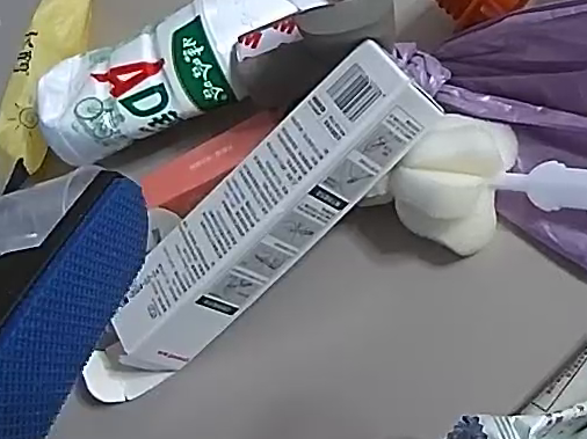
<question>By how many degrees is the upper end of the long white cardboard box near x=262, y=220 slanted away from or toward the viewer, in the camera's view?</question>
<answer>18° toward.</answer>
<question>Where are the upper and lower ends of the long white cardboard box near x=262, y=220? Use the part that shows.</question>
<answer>x=405, y=68 and x=120, y=368</answer>
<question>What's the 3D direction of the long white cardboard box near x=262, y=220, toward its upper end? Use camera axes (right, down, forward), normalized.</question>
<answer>(0.66, -0.70, -0.26)</answer>
